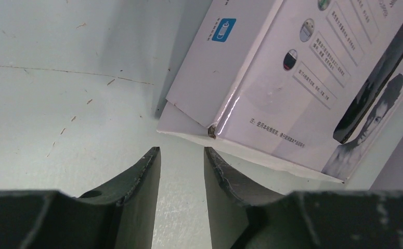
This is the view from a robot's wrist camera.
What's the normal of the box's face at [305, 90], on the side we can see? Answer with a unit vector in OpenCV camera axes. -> x=0.56, y=0.37, z=-0.74
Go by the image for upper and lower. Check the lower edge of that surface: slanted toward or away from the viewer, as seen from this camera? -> Away from the viewer.
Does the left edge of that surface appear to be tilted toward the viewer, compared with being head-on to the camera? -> Yes.
